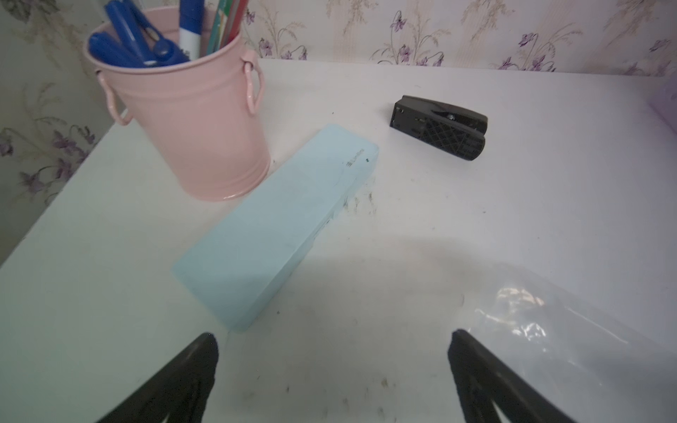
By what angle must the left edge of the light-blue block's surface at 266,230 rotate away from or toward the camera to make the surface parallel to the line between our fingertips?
turn it away from the camera by 1 degree

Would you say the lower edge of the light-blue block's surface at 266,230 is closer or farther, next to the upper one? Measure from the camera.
closer

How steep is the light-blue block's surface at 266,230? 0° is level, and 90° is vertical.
1 degree

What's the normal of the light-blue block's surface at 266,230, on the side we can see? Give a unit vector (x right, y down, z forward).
(0.03, -0.55, -0.84)

